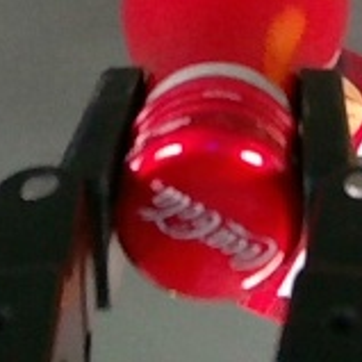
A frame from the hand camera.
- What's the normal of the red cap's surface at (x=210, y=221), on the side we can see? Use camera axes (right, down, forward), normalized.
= (0.01, 0.48, -0.88)
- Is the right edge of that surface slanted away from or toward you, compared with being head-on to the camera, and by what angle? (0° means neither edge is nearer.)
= Away by 3 degrees.
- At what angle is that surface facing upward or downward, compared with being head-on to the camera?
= Down by 31 degrees.
